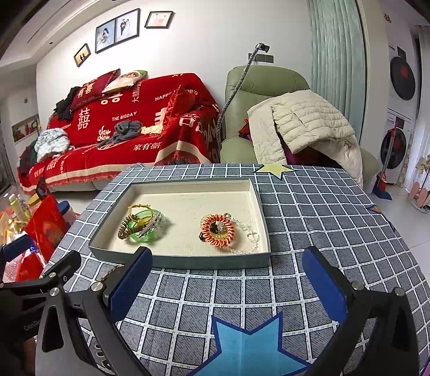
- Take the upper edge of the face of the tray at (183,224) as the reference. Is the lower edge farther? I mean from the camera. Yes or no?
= no
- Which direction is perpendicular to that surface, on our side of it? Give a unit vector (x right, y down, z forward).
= x=-0.05, y=-0.85, z=-0.52
